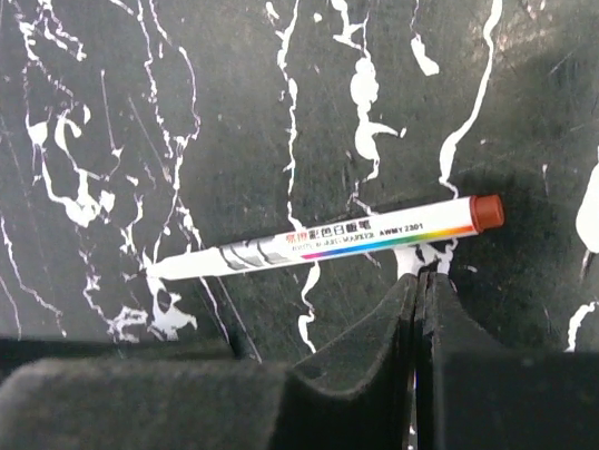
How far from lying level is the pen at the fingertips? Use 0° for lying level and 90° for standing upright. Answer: 2°
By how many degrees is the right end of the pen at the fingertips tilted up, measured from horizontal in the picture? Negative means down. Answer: 11
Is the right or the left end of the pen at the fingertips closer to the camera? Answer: Right
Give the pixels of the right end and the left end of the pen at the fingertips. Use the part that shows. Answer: column 503, row 207 and column 149, row 276
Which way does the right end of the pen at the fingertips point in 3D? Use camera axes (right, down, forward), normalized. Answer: x=0.80, y=-0.18, z=-0.57
